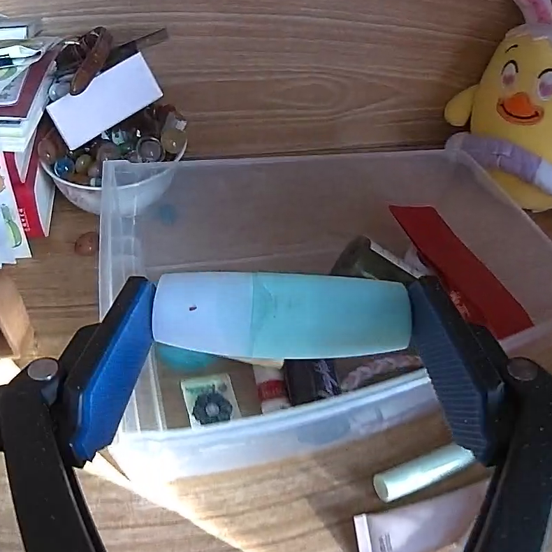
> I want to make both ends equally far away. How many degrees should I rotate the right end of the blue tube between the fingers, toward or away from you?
Turn it toward me by 3 deg
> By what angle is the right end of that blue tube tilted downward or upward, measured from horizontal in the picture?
Down by 3 deg
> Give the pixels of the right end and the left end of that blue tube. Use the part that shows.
(411,320) and (152,308)
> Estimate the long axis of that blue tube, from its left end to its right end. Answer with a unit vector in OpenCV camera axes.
(1.00, 0.05, 0.03)
